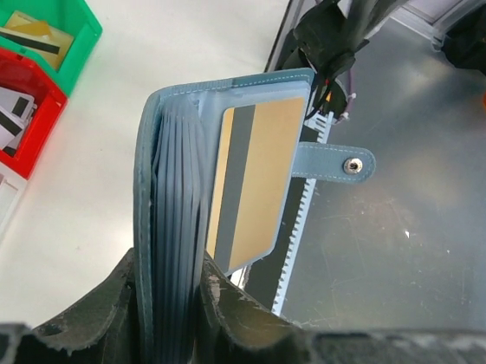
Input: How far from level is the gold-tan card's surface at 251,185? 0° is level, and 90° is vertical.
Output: 52°
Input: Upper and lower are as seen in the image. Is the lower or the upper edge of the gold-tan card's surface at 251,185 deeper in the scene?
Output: lower
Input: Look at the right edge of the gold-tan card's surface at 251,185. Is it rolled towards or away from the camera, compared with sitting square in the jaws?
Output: away
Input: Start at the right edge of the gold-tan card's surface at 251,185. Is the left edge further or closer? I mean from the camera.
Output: closer
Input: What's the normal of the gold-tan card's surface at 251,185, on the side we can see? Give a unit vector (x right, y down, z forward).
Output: [0.79, 0.37, -0.49]
